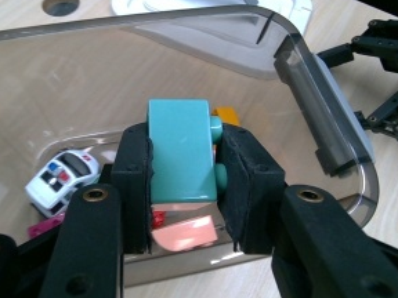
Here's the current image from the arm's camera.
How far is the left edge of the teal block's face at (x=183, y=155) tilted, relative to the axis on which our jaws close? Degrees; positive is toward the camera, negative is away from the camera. 0
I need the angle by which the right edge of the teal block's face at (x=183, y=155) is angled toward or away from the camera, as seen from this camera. Away by 5°.
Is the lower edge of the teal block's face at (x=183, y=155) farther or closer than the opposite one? Closer.
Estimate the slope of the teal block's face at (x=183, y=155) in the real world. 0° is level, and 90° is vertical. 6°.
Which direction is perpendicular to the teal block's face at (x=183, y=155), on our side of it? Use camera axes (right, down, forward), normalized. [0.13, -0.32, -0.94]
